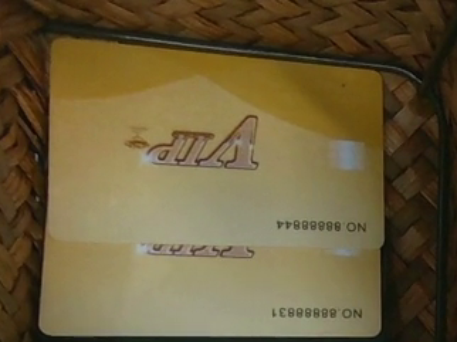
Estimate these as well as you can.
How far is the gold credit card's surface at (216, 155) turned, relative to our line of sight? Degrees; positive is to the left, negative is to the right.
11
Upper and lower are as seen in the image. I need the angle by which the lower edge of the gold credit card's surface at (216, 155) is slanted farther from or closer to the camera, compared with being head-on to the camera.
closer by 15°
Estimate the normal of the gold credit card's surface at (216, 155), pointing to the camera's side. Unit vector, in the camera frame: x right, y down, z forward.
[-0.18, -0.24, -0.96]
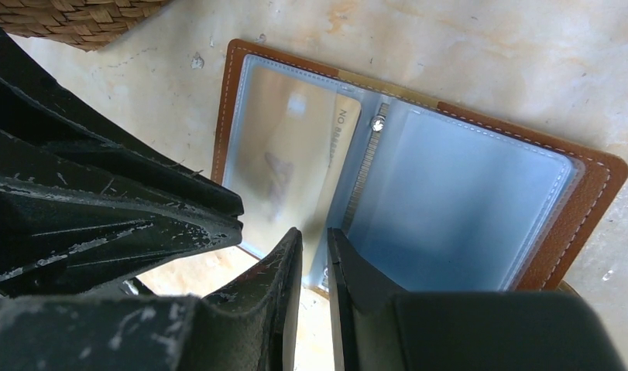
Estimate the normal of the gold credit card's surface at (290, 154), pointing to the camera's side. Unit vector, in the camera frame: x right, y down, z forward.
[-0.52, 0.18, -0.84]
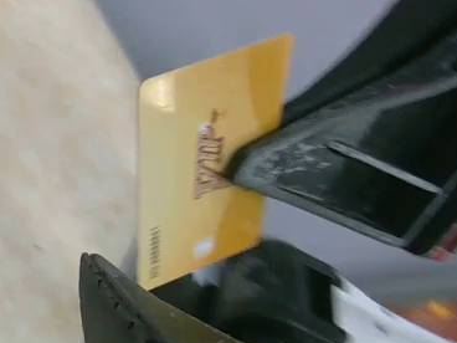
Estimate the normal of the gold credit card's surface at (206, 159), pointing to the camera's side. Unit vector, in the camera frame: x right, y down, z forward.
[0.62, 0.48, -0.63]
